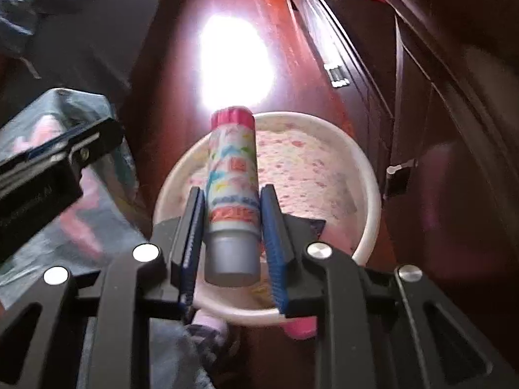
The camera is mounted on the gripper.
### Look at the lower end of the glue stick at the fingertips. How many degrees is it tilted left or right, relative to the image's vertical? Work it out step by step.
Ends: lower x=233, y=286; upper x=233, y=107
Result: 0°.

